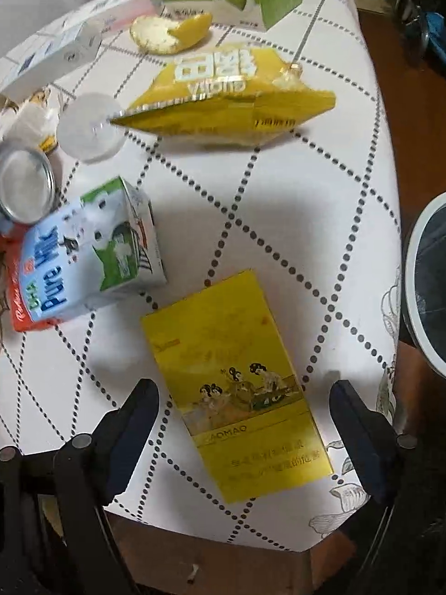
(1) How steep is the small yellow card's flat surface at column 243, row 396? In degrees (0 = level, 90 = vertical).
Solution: 1°
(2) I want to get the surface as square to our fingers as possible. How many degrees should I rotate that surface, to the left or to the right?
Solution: turn it to the right by 8°
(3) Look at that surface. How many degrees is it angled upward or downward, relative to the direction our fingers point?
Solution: upward by 14°
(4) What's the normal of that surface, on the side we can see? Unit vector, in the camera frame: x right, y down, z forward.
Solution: (-0.19, -0.03, -0.98)
